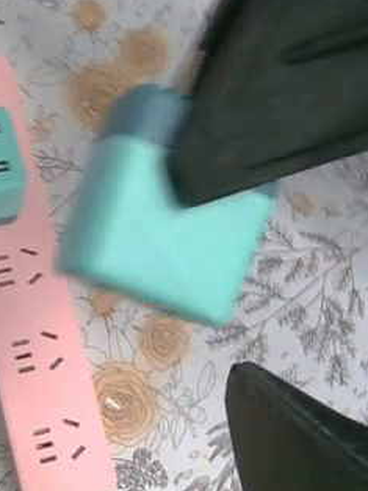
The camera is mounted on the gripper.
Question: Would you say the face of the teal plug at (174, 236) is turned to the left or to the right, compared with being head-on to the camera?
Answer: To the right.

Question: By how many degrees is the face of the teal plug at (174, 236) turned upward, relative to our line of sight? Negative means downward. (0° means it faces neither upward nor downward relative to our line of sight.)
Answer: -1

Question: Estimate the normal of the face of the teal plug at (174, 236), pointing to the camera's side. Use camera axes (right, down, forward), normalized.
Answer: [0.39, 0.03, -0.92]

